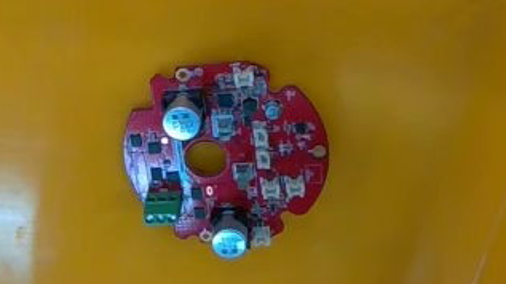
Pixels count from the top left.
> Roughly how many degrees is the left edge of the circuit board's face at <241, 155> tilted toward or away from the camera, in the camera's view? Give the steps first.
Normal (right, down, forward): (0.00, 0.49, -0.87)
Result: 1 deg away
